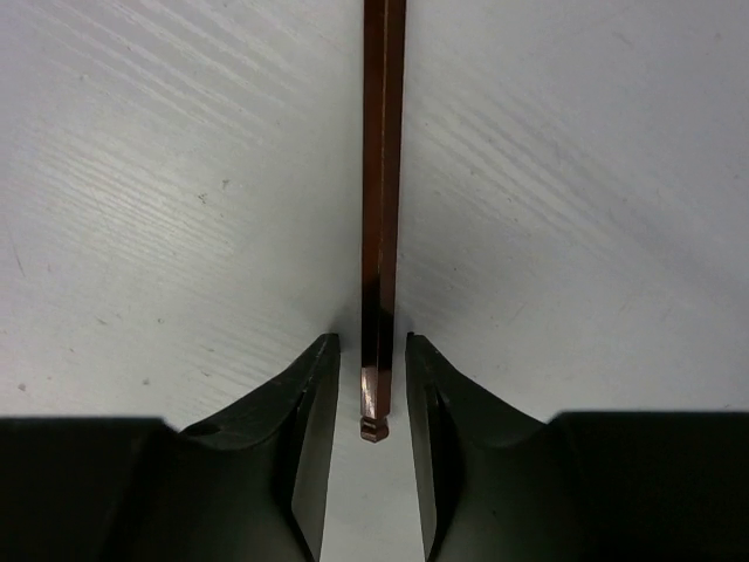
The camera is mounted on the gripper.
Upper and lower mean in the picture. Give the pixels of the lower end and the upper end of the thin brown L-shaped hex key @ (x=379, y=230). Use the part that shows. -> (x=374, y=442) and (x=385, y=0)
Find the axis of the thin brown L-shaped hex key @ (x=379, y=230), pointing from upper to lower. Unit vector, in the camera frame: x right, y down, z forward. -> x=-0.02, y=0.90, z=0.43
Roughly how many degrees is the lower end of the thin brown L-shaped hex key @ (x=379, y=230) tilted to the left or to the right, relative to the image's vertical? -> 1 deg to the left
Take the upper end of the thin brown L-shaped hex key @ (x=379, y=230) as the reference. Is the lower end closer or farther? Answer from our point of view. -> farther
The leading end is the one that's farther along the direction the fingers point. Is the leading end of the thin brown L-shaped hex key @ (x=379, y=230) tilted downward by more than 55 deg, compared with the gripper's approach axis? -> no
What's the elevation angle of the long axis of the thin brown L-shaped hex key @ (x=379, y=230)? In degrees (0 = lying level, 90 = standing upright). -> 1 deg
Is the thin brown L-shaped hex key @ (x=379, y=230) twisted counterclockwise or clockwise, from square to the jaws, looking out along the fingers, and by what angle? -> 2 deg clockwise
